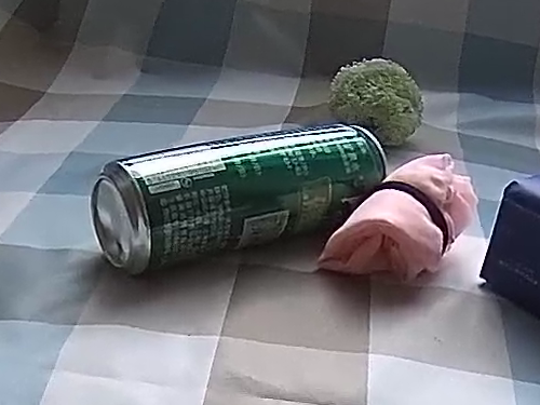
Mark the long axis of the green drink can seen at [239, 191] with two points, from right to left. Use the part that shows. [384, 157] and [95, 234]
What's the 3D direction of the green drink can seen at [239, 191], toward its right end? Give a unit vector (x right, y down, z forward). [0.82, -0.23, 0.52]
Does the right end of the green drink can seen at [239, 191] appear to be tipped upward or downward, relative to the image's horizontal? Up.
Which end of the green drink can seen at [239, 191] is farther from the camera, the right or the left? Right.
